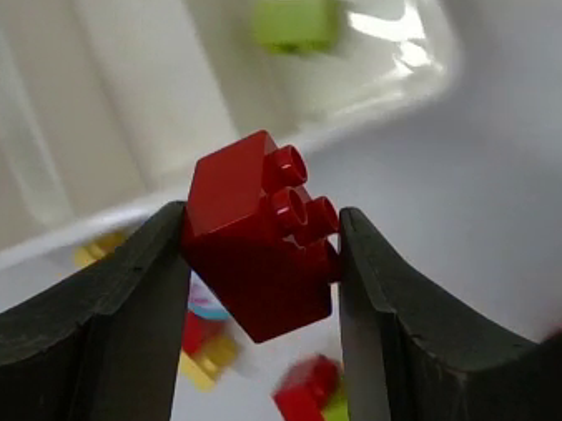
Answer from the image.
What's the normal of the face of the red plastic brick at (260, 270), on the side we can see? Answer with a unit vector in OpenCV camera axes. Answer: (0.06, 0.68, -0.73)
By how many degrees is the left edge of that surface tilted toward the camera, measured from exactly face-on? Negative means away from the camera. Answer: 3
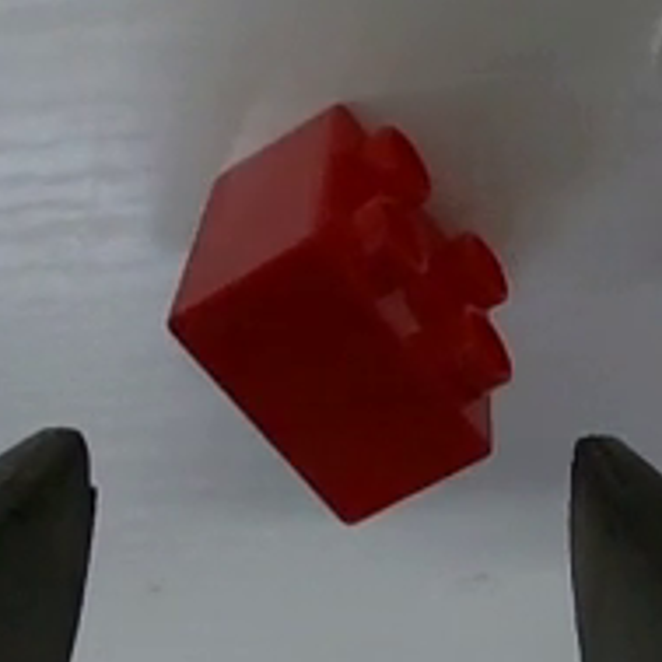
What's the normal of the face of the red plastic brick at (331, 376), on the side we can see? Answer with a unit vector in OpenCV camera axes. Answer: (-0.04, 0.52, -0.86)
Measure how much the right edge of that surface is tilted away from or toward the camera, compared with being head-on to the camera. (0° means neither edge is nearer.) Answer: 3 degrees toward the camera
